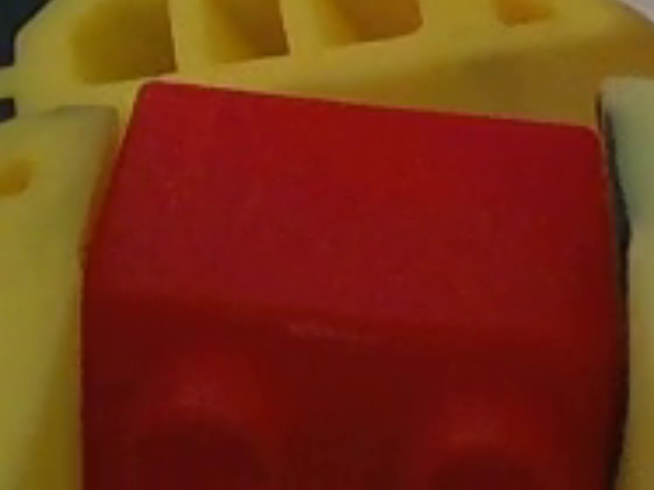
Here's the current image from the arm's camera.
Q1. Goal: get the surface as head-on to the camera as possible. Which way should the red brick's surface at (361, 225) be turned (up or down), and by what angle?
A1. turn it 42° down

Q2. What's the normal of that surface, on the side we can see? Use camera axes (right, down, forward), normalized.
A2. x=0.03, y=-0.66, z=-0.75

